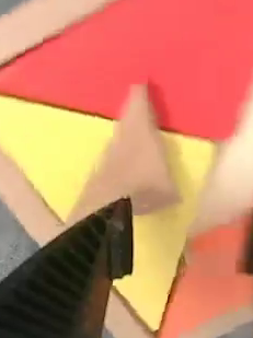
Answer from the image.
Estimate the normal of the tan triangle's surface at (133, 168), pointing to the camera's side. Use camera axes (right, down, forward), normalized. [-0.09, 0.42, -0.90]
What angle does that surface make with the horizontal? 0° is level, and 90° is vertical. 8°
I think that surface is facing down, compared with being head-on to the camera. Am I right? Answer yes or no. Yes
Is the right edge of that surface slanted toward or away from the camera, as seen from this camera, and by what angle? Toward the camera by 5°
